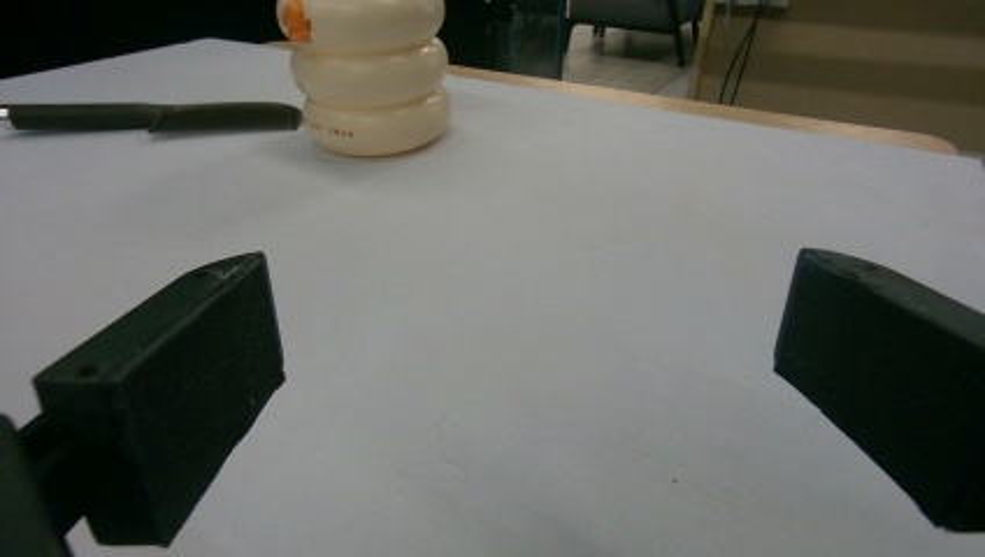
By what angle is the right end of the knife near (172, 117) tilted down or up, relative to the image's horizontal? 0 degrees
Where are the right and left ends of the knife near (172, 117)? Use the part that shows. (301, 117) and (3, 116)
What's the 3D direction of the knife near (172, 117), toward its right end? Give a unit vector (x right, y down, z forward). x=1.00, y=-0.02, z=0.07
